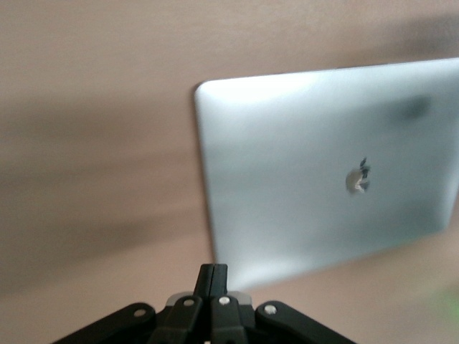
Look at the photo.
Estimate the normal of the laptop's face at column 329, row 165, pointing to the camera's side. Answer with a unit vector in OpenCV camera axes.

(0.28, 0.33, -0.90)

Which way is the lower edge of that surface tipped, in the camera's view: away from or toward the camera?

Away.

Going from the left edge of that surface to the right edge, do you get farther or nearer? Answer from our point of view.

Farther.

